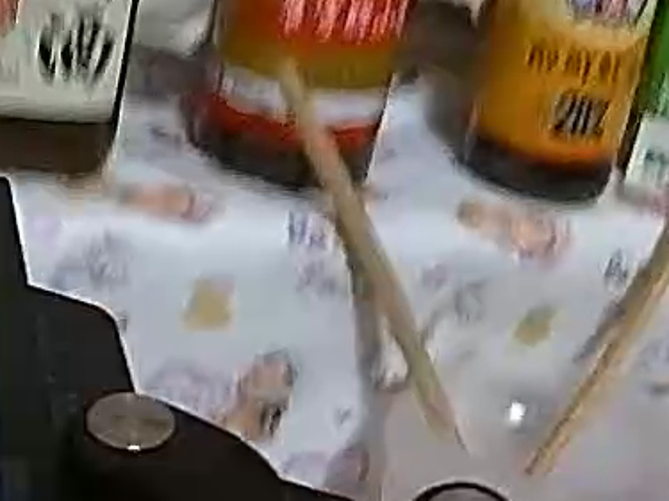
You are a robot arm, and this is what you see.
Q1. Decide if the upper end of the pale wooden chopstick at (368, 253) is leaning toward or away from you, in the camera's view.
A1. Toward

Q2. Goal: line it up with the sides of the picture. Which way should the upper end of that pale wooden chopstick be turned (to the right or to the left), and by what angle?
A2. Turn it 25 deg right

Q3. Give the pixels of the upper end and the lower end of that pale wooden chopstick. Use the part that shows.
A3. (276, 62) and (453, 446)

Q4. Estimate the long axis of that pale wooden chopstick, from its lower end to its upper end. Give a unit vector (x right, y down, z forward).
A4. x=-0.43, y=-0.88, z=-0.22

